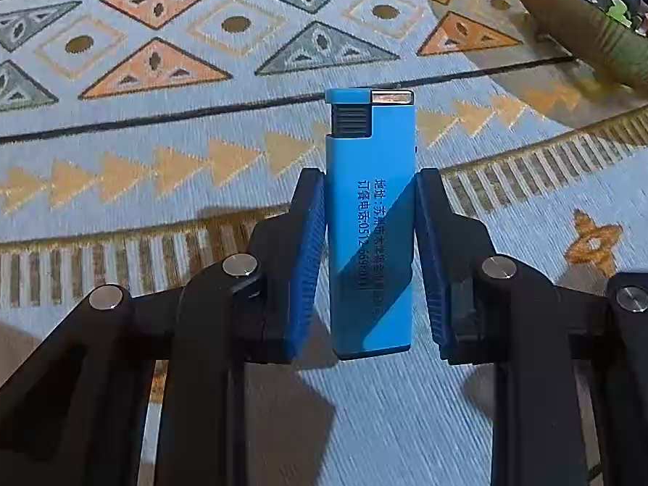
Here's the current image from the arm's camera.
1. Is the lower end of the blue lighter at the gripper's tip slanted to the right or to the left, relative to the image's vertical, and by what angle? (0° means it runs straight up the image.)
0 degrees
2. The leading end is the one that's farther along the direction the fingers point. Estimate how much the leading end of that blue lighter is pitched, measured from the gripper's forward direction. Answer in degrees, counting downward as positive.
-70
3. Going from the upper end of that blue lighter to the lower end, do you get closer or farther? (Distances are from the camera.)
farther
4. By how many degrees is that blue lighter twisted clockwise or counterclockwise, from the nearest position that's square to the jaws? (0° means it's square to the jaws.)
0 degrees
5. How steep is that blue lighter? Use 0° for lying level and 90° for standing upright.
40 degrees
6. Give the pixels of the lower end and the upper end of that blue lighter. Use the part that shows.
<371, 358> and <371, 88>
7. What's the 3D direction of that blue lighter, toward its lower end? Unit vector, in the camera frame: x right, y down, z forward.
[0.01, 0.95, 0.30]
